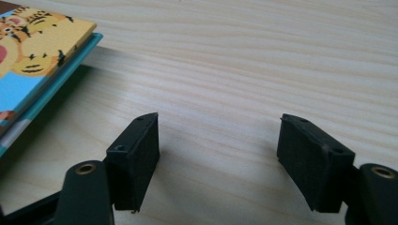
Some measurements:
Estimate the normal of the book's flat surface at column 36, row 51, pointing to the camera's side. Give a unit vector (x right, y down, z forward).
(0.02, -0.51, -0.86)
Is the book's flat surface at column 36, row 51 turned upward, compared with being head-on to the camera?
Yes
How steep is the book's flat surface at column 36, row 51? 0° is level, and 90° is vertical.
2°
